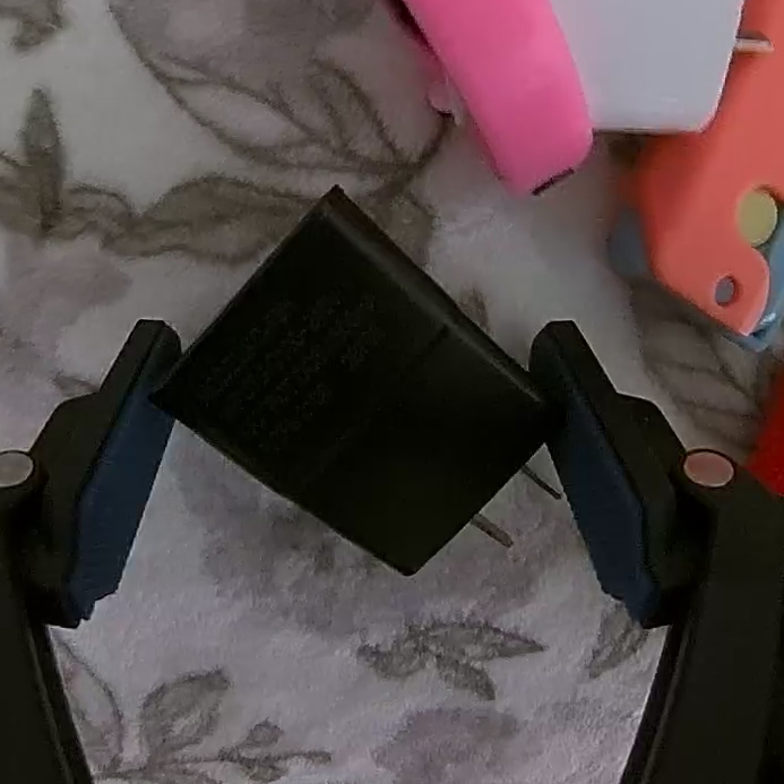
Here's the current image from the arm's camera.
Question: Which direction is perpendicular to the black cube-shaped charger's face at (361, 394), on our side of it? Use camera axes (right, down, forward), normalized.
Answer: (0.12, 0.39, -0.91)

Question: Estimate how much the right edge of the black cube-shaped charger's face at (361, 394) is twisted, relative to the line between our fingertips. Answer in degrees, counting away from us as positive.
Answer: 3

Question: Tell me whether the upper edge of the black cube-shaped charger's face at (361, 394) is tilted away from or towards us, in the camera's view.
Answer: towards

